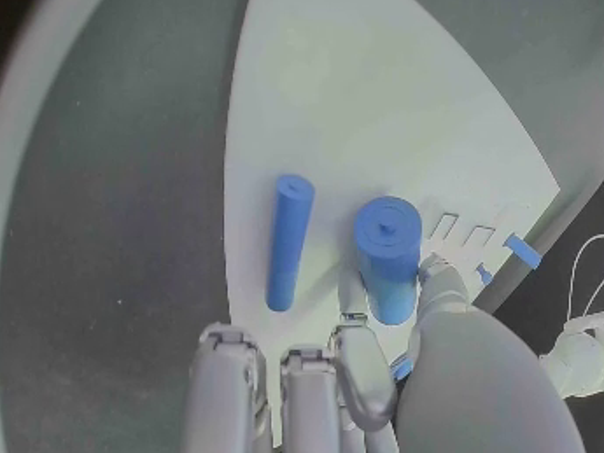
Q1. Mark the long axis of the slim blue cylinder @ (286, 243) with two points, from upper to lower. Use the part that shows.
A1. (297, 176) and (279, 311)

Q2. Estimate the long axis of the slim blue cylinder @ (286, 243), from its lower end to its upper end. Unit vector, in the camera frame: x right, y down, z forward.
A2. (0.17, -0.81, -0.56)

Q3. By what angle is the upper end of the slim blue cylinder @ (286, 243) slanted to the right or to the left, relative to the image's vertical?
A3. 7 degrees right

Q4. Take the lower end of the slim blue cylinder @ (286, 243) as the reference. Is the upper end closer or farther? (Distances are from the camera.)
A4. Closer

